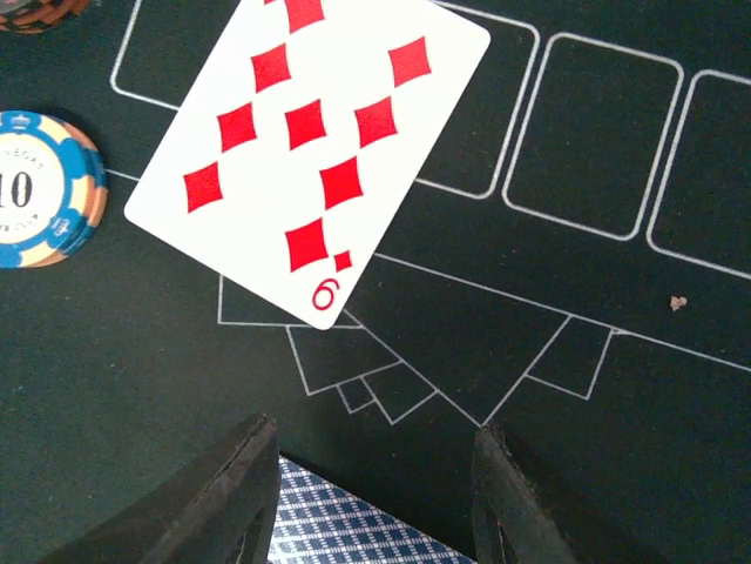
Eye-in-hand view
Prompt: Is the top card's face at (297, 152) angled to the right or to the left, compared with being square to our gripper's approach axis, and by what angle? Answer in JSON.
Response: {"direction": "left", "degrees": 3}

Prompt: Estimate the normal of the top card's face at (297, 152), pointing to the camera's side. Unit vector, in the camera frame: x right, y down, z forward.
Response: [-0.07, -0.06, -1.00]

